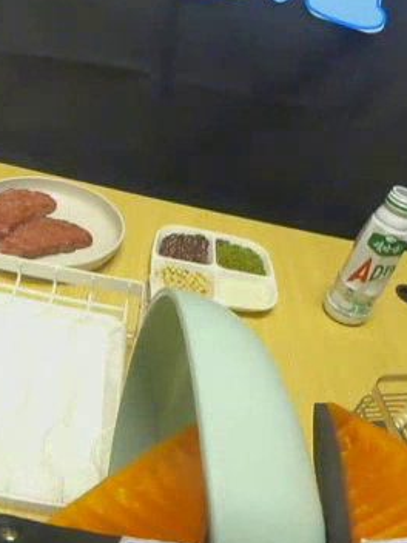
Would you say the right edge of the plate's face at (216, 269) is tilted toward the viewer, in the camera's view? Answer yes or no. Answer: no
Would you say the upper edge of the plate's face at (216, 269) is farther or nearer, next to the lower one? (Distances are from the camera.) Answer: farther
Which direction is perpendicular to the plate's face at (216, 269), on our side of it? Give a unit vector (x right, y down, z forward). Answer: [0.23, -0.78, -0.58]
